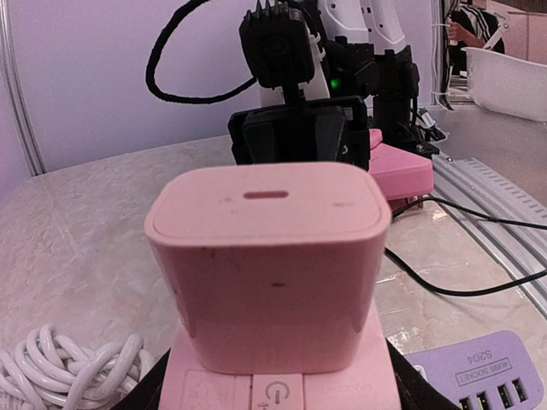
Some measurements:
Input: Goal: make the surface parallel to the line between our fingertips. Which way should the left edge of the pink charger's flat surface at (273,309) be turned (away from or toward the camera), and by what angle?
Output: Turn it 1 deg toward the camera
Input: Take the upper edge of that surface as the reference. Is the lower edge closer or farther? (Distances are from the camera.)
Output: Farther
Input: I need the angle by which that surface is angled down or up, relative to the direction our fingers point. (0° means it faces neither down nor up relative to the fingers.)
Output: 3 deg down
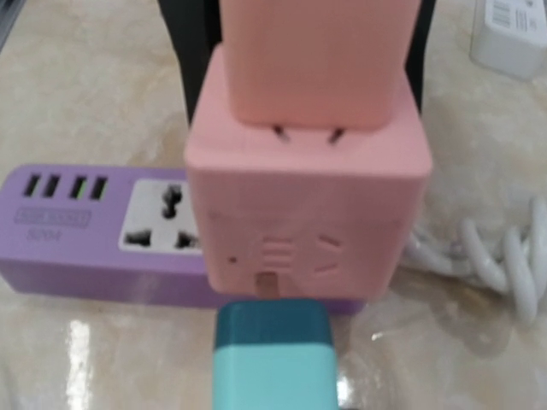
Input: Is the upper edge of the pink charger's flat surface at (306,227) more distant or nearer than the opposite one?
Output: Nearer
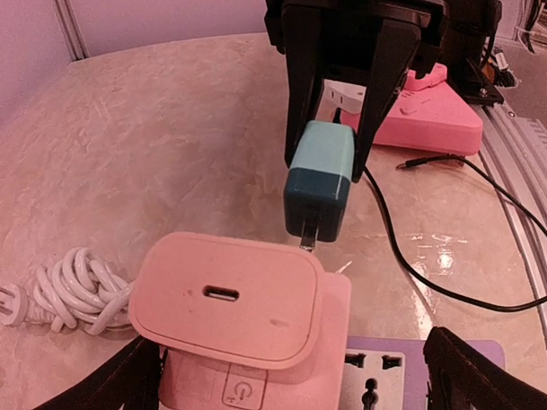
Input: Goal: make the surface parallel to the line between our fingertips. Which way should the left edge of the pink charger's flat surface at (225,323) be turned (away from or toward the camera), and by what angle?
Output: Turn it 2 deg toward the camera
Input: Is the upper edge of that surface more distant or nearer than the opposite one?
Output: More distant
